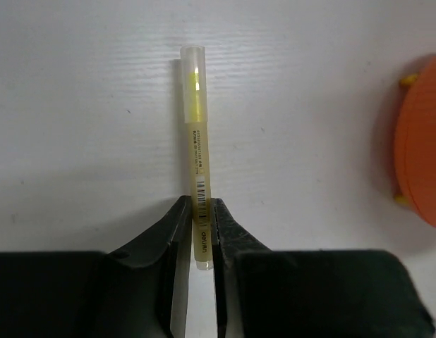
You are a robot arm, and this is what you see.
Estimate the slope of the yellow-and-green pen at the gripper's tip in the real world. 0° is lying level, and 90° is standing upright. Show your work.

Ends: upper (x=192, y=45); lower (x=204, y=269)
Axis, lower to upper (right, down, forward): (-0.04, -0.99, -0.11)
Up: (0.32, 0.12, -0.94)
Result: 2°

